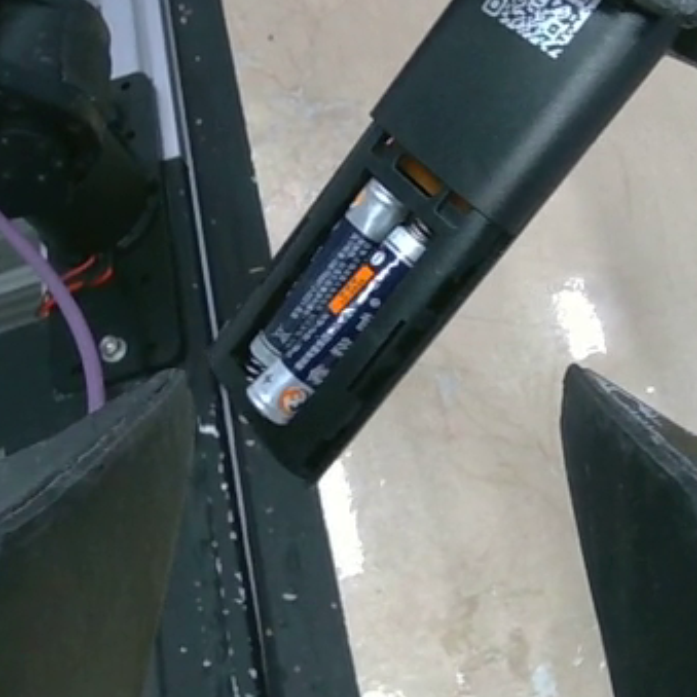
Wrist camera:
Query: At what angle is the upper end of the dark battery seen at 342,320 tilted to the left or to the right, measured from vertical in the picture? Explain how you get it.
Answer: Ends: upper 419,227; lower 263,415
Result: 40° right
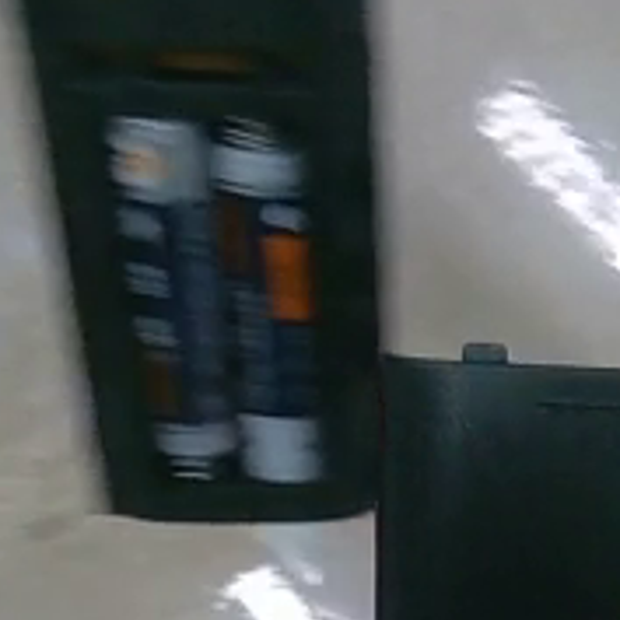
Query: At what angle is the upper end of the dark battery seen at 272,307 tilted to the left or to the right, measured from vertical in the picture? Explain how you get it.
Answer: Ends: upper 255,120; lower 289,483
Result: 5° left
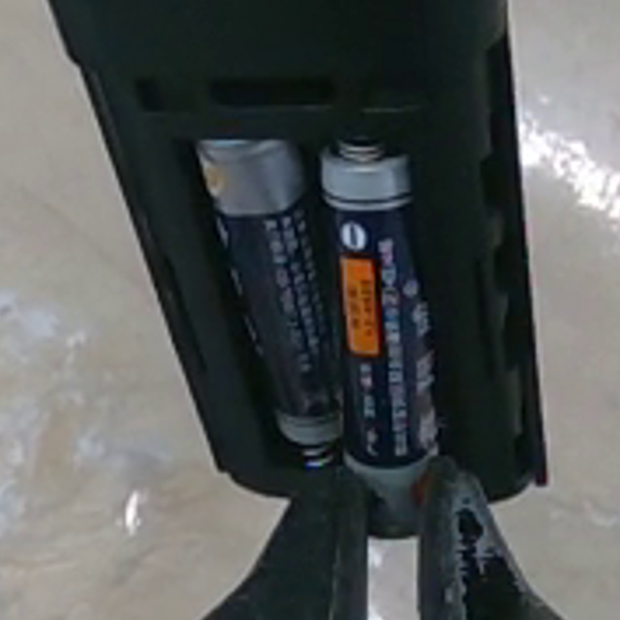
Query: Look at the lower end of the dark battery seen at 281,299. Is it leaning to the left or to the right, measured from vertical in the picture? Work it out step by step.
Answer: Ends: lower 318,465; upper 243,132
Result: right
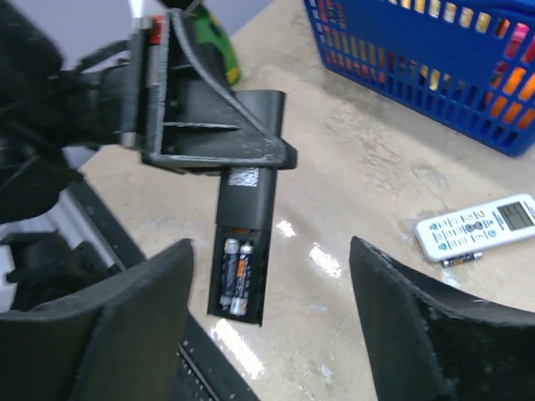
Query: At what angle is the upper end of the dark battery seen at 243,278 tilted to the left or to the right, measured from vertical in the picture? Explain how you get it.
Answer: Ends: upper 247,242; lower 238,315
Result: 8° right
